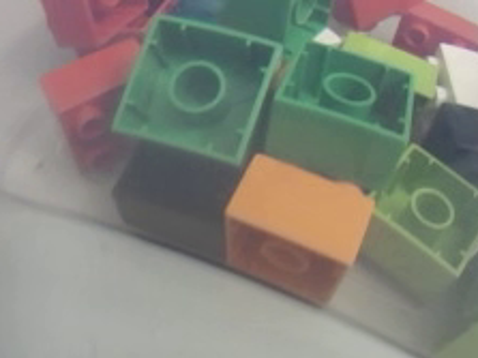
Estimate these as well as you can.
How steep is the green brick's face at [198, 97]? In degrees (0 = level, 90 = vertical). 86 degrees
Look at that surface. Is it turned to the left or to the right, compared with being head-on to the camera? left
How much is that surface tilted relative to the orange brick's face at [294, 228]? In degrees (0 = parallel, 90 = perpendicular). 1 degree
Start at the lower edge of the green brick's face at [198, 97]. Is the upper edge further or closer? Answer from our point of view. closer
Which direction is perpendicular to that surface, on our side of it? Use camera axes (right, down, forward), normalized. [-0.42, 0.76, -0.50]
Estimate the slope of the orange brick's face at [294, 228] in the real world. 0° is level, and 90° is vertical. 85 degrees
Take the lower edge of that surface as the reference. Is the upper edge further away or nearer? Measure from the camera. nearer
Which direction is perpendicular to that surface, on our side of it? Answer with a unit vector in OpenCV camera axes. [-0.43, 0.76, -0.49]
